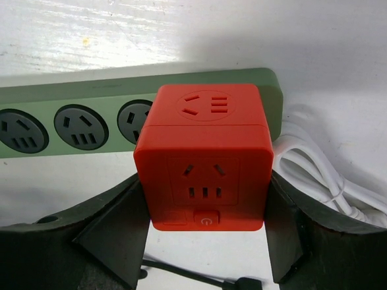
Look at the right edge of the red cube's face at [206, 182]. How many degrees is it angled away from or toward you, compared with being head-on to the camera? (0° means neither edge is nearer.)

2° toward.

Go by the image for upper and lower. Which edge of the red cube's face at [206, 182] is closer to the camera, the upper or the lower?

Upper.

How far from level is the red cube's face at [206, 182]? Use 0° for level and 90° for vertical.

1°.

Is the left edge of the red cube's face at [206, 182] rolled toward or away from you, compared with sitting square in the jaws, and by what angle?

1° toward.

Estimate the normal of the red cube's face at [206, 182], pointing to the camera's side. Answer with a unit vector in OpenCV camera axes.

x=-0.07, y=0.59, z=-0.81

